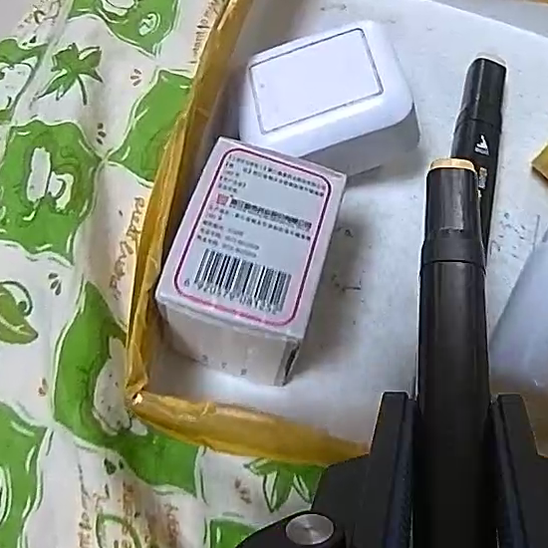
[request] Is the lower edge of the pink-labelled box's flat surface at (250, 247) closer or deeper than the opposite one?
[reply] closer
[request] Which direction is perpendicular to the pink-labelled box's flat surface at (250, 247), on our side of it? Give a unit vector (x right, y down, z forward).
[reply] [0.10, -0.40, -0.91]
